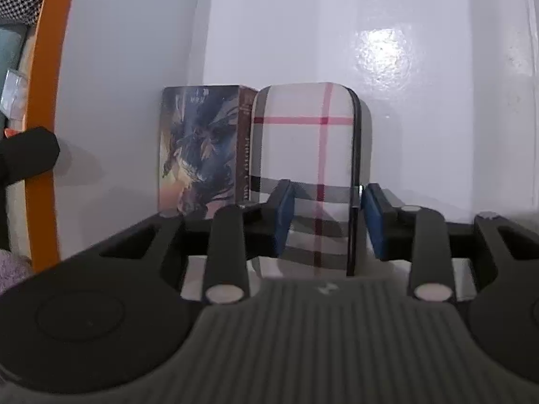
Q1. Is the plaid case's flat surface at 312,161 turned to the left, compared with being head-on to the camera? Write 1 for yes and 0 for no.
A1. 1

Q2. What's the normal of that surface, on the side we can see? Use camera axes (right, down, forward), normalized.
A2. [-0.44, 0.08, -0.89]

